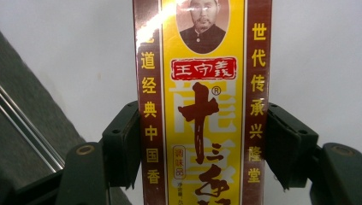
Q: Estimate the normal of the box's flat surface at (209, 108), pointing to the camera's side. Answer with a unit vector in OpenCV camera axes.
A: x=-0.01, y=0.19, z=-0.98
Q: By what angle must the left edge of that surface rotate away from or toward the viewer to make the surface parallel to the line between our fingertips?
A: turn it 1° toward the viewer
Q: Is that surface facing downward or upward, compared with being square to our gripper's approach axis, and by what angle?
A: 7° up
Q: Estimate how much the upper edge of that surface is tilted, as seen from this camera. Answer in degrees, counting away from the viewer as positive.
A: -13
